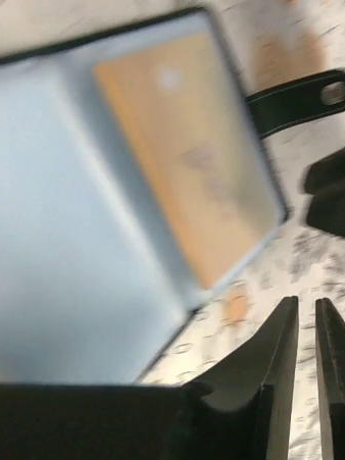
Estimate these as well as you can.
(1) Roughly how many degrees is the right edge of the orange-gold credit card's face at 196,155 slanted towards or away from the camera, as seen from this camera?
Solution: 44° away from the camera.
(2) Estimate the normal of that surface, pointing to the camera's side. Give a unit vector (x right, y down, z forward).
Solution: [0.65, -0.02, -0.76]
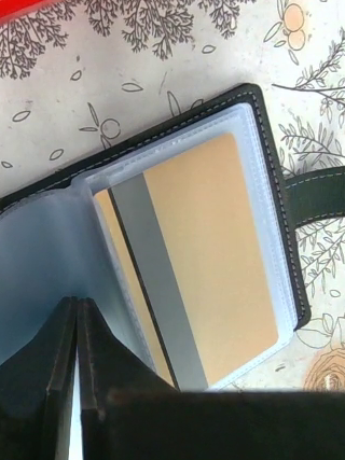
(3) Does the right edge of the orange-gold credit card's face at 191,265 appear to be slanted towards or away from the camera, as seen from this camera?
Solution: Away from the camera.
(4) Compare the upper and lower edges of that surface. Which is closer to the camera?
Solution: The upper edge.
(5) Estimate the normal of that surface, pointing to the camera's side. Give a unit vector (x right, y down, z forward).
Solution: [0.62, 0.12, -0.78]
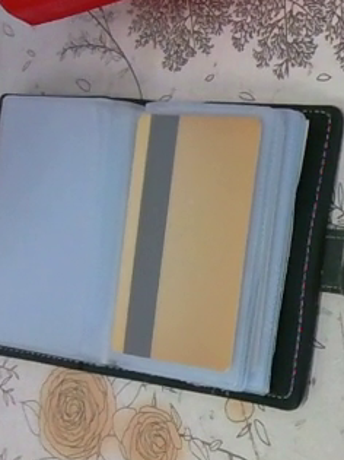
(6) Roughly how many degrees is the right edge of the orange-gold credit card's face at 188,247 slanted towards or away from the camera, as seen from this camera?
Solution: 47° towards the camera.
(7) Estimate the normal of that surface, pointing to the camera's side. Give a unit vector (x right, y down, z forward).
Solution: [-0.74, -0.16, -0.65]
